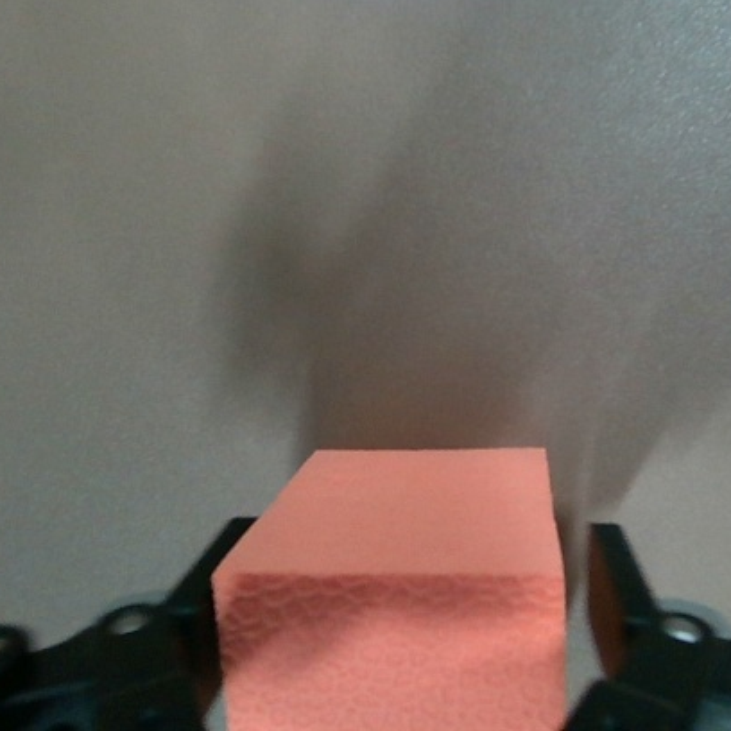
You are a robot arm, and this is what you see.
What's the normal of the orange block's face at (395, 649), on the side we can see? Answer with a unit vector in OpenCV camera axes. (-0.22, 0.20, -0.95)
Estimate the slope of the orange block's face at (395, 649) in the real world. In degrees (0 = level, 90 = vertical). 0°
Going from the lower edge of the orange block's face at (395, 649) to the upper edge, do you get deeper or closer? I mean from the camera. closer
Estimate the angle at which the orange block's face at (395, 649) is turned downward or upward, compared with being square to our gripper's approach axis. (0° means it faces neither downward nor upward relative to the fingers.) down by 2°
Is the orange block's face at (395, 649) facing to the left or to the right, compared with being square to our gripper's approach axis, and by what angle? left by 4°
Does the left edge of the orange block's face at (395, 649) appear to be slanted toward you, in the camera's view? nope
